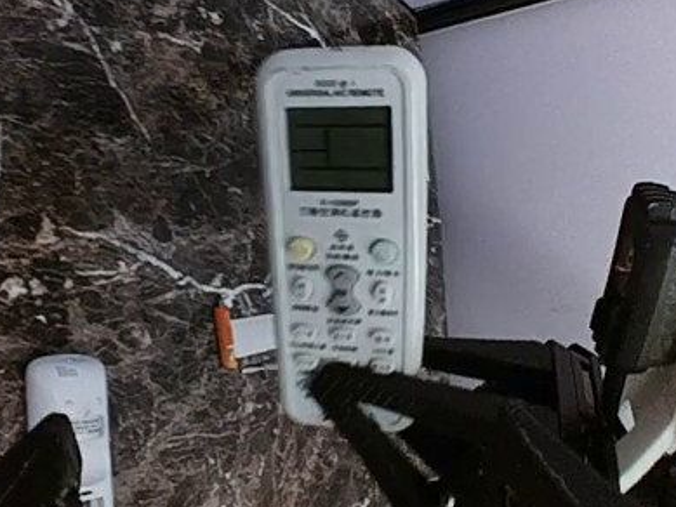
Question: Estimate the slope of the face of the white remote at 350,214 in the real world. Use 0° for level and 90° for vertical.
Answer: 73 degrees.

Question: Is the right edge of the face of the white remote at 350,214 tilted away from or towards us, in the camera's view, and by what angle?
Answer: 7 degrees towards.

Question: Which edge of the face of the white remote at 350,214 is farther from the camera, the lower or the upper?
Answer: Lower.

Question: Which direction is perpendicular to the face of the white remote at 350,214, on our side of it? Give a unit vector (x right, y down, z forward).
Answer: (-0.13, 0.44, -0.89)

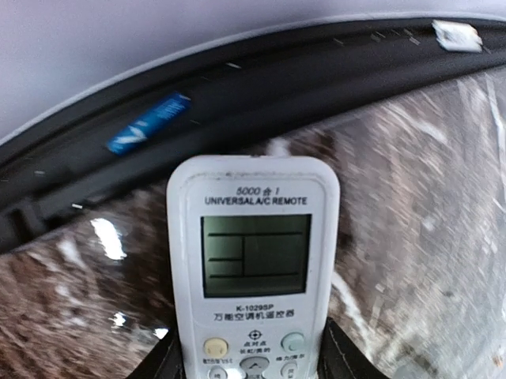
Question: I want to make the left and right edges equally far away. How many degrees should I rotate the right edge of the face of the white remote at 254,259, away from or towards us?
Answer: Turn it 10 degrees towards us.

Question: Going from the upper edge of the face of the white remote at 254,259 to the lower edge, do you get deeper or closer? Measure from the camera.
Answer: Deeper.

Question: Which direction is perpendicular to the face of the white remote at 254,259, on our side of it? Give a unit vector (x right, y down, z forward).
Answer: (0.17, 0.09, -0.98)

